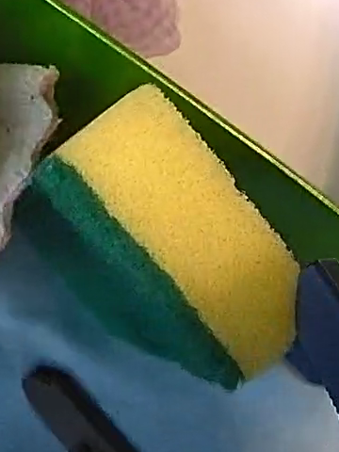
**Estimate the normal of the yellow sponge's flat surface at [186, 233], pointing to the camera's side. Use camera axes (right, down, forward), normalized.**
(0.20, -0.02, -0.98)

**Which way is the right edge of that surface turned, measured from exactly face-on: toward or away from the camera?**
Away

